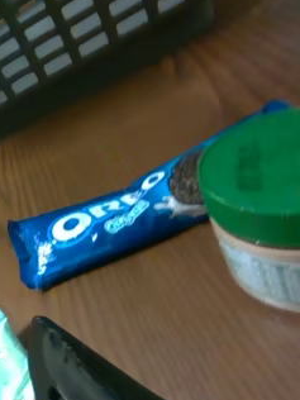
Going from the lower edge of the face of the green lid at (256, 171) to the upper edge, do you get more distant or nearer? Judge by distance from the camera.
More distant.

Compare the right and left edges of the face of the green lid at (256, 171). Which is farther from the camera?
The left edge.

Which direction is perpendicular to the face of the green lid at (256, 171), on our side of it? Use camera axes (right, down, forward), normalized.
(-0.27, -0.66, -0.70)

